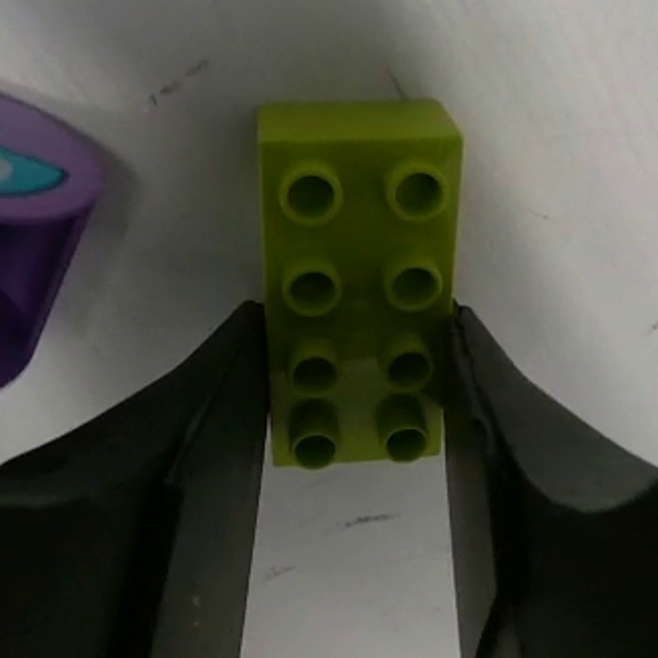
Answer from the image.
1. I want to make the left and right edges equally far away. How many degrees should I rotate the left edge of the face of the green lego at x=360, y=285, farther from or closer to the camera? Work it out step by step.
Normal (right, down, forward): x=0.07, y=0.53, z=-0.84
Result: Turn it 7° farther from the camera.
